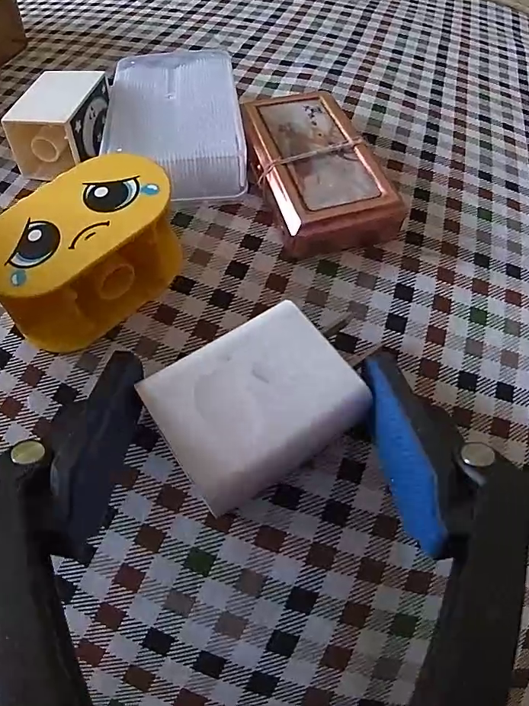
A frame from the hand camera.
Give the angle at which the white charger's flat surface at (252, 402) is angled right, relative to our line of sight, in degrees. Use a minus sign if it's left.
1

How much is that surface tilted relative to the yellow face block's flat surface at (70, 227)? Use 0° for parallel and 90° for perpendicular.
1°

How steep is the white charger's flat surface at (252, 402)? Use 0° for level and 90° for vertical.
1°

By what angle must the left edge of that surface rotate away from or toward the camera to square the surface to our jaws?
0°

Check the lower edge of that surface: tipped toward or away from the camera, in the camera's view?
Toward the camera

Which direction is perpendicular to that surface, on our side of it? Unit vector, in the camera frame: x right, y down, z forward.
(0.03, -0.46, -0.89)

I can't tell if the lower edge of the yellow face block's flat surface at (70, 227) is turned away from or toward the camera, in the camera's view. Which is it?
Toward the camera

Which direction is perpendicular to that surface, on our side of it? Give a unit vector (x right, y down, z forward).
(0.04, -0.43, -0.90)

